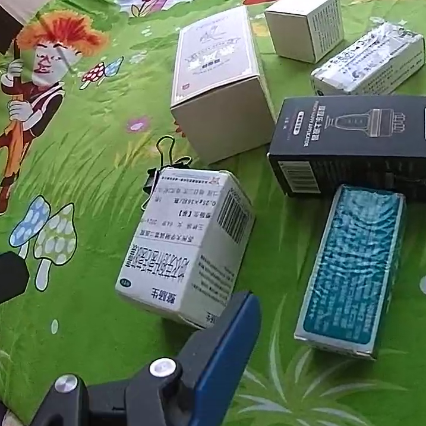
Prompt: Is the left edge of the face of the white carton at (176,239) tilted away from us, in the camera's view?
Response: Yep.

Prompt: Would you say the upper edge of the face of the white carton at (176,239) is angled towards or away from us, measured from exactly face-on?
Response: Away.

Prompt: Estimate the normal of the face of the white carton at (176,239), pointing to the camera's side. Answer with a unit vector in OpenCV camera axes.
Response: x=-0.44, y=-0.48, z=-0.76

